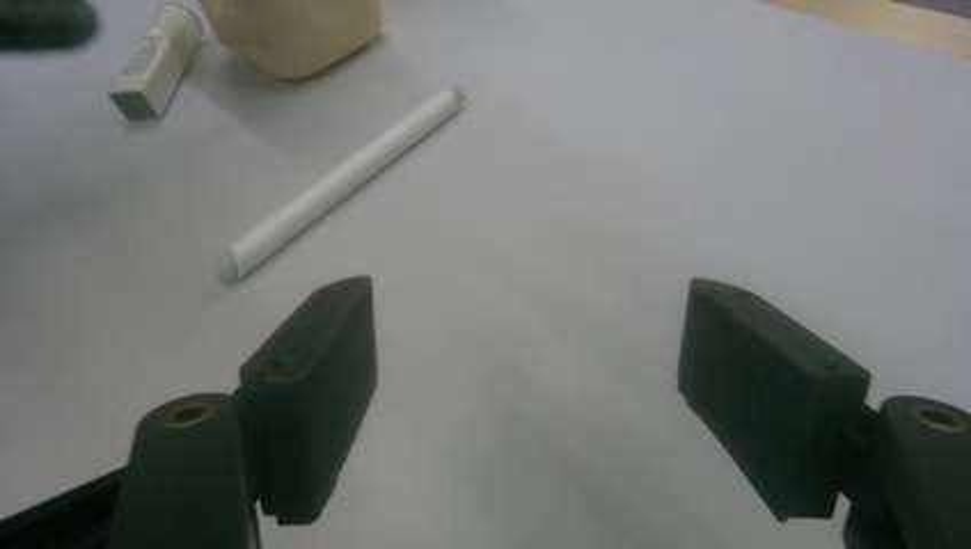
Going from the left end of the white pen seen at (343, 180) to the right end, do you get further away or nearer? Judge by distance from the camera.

Further away

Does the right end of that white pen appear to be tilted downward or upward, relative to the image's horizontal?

Up

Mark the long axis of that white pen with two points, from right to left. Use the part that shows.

(462, 90) and (218, 275)

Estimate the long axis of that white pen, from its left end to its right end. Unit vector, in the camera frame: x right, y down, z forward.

[0.63, -0.65, 0.43]

